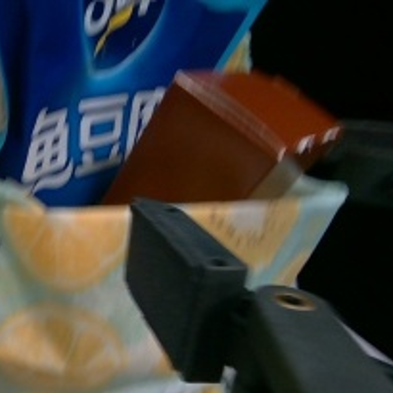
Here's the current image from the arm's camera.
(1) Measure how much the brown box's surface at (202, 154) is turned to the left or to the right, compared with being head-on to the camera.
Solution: To the left by 29 degrees.
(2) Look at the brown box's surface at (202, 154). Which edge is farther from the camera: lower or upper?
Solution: The lower edge.
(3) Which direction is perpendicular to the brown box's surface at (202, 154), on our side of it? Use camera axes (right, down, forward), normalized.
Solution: [-0.48, 0.23, -0.85]
